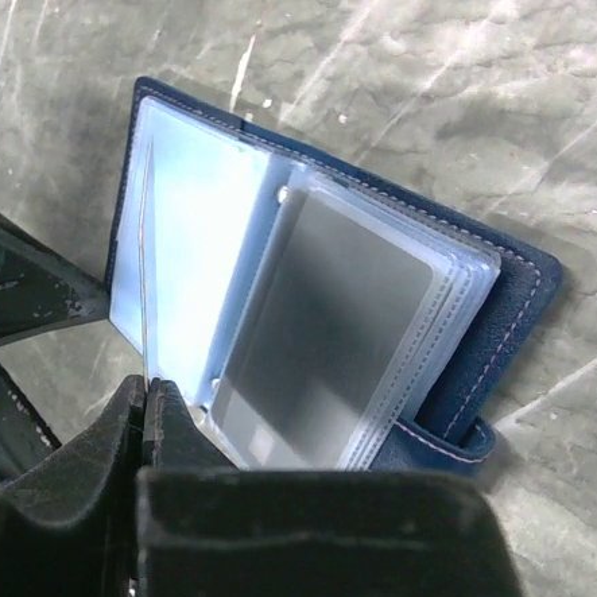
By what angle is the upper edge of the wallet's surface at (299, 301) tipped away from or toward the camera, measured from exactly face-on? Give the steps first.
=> Normal (right, down, forward): x=-0.64, y=0.08, z=-0.77
Result: 6 deg toward the camera
